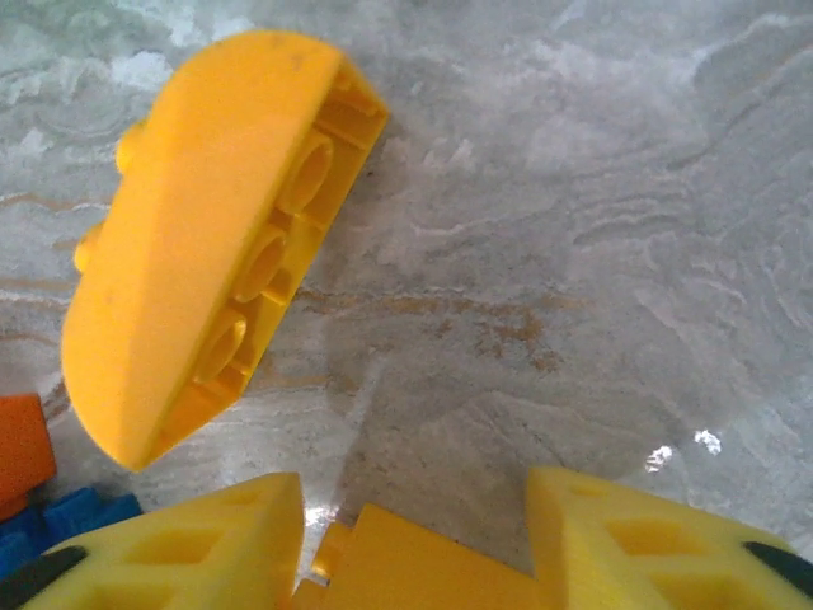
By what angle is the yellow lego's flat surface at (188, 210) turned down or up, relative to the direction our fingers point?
up by 13 degrees
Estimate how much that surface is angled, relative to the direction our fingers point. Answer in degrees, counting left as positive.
5
